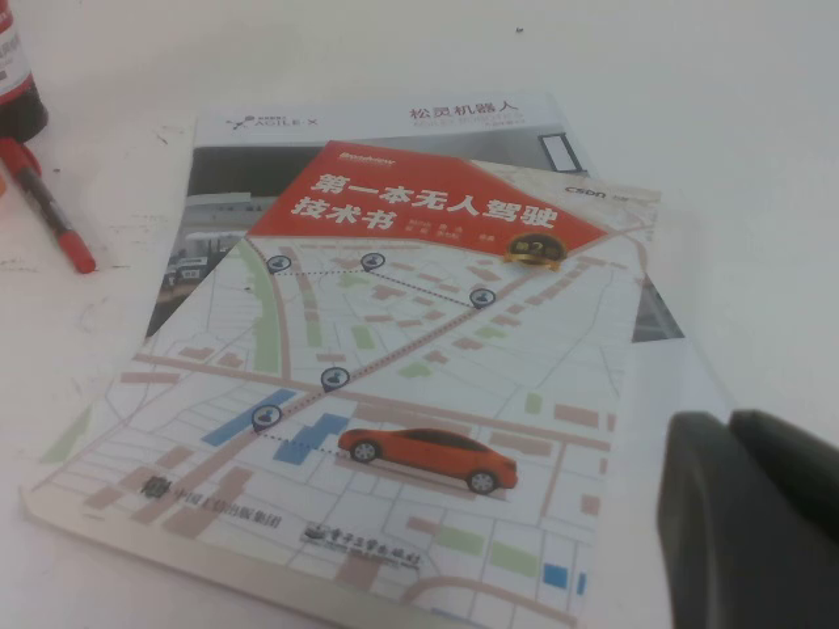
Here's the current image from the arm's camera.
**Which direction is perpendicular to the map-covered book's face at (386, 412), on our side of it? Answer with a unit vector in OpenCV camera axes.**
x=0.00, y=-0.76, z=-0.65

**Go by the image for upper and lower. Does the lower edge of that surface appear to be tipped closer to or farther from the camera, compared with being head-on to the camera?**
closer to the camera

